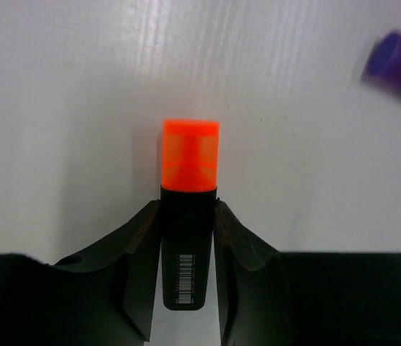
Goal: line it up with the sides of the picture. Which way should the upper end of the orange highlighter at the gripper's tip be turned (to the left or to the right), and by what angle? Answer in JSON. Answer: {"turn": "left", "degrees": 2}
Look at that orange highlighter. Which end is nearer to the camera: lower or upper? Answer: upper
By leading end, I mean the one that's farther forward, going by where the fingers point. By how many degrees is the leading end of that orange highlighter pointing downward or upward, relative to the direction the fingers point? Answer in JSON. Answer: {"direction": "up", "degrees": 55}
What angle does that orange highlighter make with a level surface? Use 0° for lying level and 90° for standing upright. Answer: 0°
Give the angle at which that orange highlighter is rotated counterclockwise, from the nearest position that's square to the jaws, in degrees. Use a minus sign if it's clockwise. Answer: -4
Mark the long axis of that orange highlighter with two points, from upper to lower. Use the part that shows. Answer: (192, 119) and (184, 310)
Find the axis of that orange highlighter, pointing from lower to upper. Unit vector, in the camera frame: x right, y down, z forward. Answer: [0.05, -0.97, -0.26]
